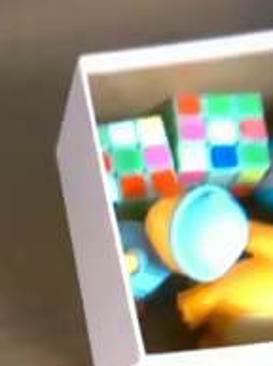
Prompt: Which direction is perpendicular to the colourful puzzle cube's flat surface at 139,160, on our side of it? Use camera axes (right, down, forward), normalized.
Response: [0.23, -0.48, -0.84]

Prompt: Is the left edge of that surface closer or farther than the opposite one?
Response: Closer.

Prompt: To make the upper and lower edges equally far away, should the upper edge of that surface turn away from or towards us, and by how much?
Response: Turn it towards us by 32 degrees.

